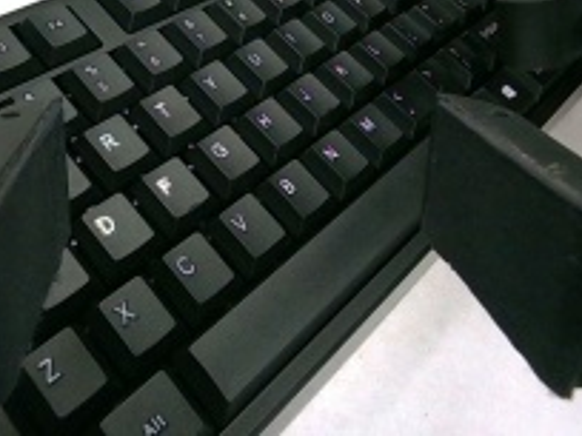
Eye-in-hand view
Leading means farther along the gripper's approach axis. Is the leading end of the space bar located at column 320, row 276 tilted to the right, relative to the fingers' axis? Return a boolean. True
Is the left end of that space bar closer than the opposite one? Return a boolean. True
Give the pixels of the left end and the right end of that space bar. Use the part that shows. column 199, row 397 and column 437, row 159
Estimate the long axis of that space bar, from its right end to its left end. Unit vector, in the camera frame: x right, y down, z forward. x=-0.62, y=0.53, z=-0.58
